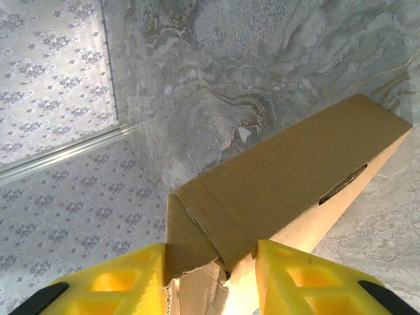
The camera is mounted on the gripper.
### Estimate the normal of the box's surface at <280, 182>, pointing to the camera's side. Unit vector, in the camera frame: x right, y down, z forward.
[0.10, -0.65, -0.75]

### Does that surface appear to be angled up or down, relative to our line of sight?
Up

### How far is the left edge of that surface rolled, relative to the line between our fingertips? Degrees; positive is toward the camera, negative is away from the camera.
7

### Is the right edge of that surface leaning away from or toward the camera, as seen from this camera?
Away from the camera

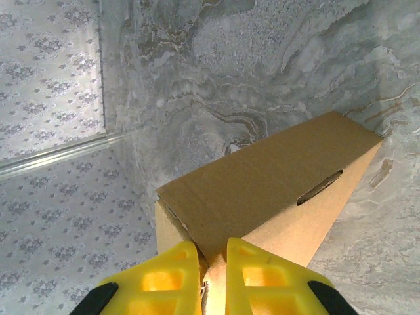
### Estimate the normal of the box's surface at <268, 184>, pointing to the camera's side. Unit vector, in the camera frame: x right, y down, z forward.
[0.11, -0.75, -0.65]

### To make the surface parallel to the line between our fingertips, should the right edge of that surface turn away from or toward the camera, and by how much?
Turn it toward the camera by 7°

